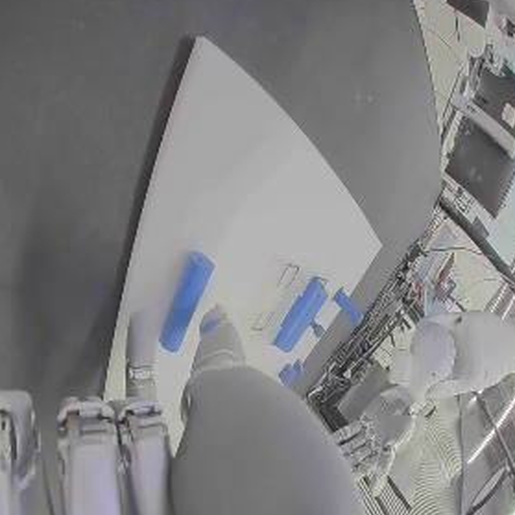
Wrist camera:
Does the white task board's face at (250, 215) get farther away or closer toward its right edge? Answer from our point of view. Farther away.
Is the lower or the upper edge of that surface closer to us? The upper edge.
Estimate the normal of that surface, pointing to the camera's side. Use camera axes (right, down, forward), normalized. (0.67, 0.50, -0.56)
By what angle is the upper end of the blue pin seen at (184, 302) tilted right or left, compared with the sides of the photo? Right by 22°.
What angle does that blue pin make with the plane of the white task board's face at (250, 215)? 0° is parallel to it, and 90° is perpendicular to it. 6°.
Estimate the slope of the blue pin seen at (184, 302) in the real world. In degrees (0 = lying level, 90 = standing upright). 3°.
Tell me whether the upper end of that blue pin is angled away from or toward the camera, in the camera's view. Toward the camera.
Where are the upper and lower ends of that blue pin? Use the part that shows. (203, 256) and (165, 349)
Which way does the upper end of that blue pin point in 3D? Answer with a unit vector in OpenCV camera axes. (0.53, -0.81, -0.27)
